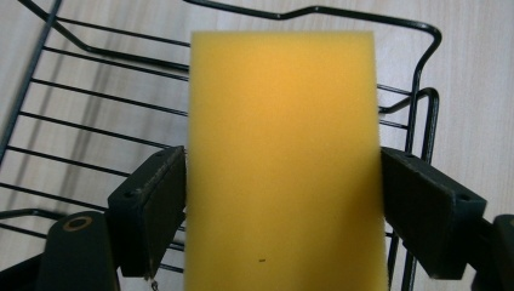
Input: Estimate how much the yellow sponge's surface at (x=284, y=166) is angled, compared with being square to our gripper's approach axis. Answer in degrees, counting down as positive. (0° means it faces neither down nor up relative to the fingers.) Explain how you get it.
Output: Normal (right, down, forward): [0.01, -0.12, -0.99]
Fingers: [0.00, -0.30, 0.95]
Result: -24
